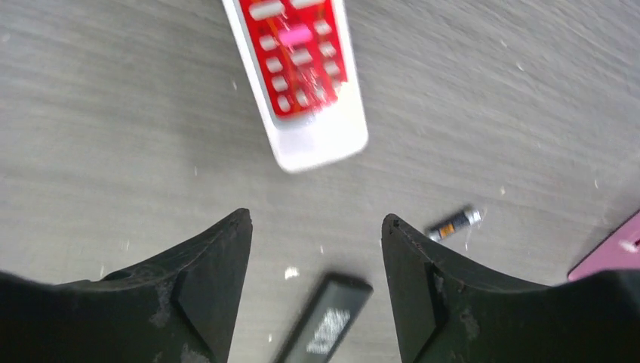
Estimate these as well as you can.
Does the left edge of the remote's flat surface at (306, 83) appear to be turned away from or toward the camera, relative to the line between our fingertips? toward
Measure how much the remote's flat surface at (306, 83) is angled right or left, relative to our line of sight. 10° right
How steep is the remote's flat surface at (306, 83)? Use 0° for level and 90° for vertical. 3°
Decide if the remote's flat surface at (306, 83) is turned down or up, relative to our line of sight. down
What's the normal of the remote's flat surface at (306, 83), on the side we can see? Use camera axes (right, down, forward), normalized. [0.21, 0.43, -0.88]
